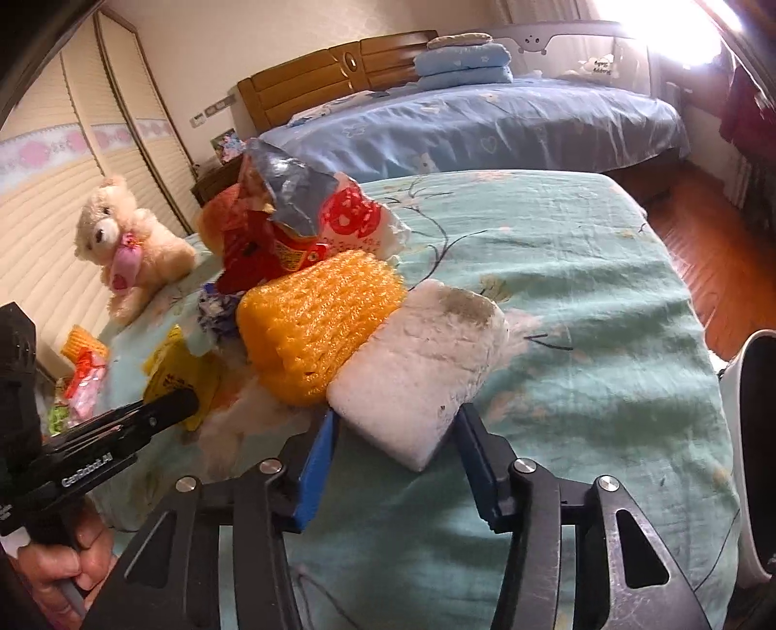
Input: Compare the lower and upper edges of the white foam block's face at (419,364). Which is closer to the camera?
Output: the lower edge
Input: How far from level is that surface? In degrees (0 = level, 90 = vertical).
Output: 4°
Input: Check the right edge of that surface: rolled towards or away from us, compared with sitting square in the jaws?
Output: towards us
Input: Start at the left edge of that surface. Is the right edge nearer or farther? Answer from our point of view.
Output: nearer
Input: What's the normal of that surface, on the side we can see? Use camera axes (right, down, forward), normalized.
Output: x=-0.22, y=-0.65, z=-0.73
